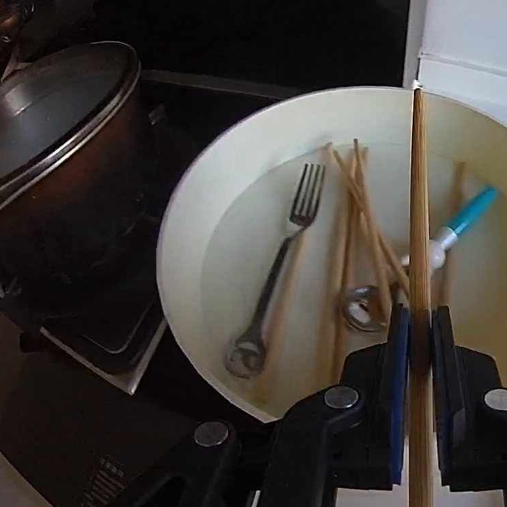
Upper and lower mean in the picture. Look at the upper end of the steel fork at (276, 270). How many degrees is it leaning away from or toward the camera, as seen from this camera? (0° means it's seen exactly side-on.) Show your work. Ends: upper (321, 164); lower (237, 376)
Axis, lower to upper (right, down, forward): [0.37, -0.80, 0.48]
Result: 30° away from the camera
